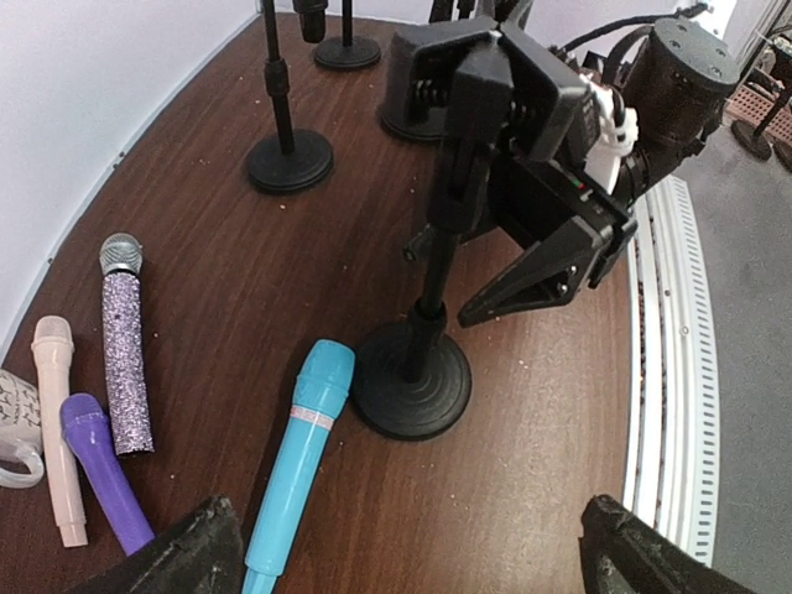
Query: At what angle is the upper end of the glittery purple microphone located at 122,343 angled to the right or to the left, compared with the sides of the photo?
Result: 4° to the left
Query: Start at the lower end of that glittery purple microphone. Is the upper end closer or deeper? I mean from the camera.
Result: deeper
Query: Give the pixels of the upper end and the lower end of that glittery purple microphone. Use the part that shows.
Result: 120,233 and 135,453
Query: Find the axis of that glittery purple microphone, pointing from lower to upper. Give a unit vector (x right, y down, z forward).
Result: [-0.32, -0.86, 0.39]
